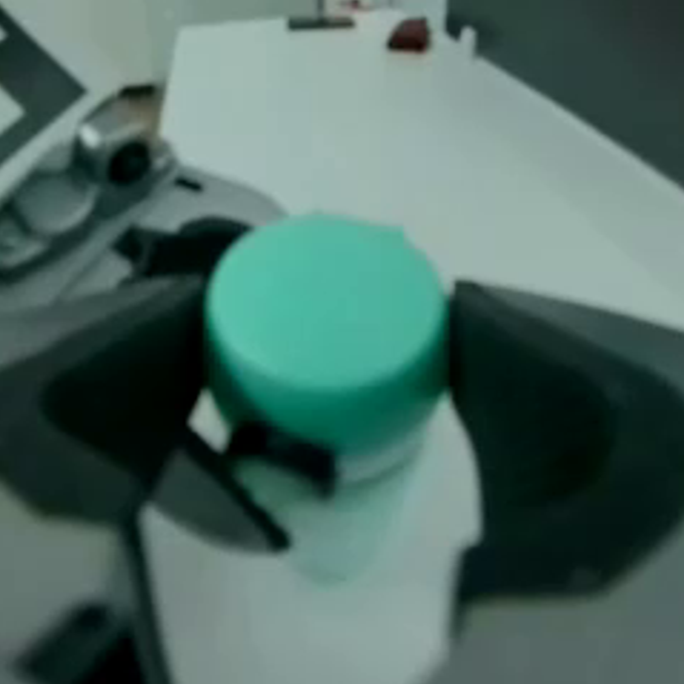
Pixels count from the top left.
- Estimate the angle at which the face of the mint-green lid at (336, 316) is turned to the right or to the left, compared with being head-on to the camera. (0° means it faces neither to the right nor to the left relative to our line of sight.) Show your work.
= Normal (right, down, forward): [0.10, -0.38, -0.92]
Result: 6° to the right
